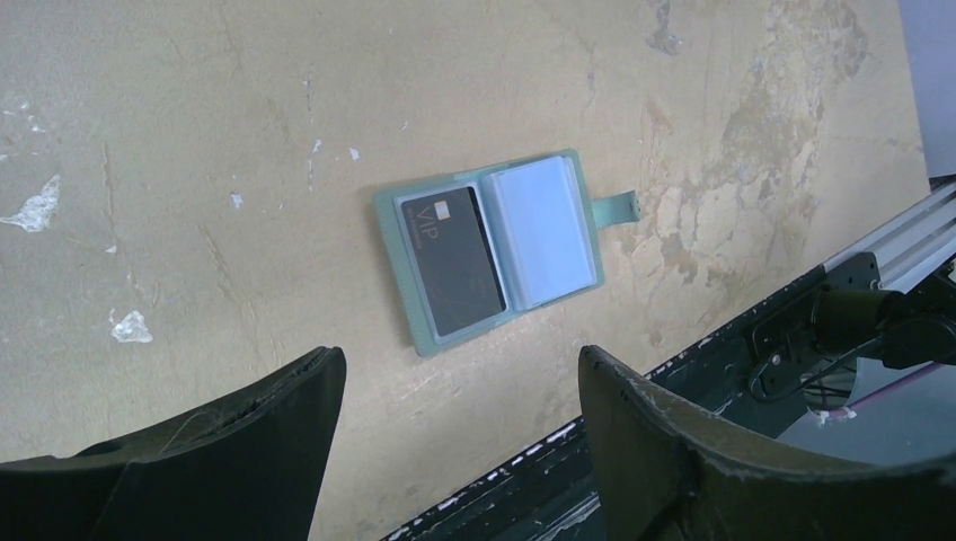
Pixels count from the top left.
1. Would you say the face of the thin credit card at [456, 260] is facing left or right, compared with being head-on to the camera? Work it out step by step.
Normal (right, down, forward): x=0.46, y=-0.04, z=-0.89
Result: right
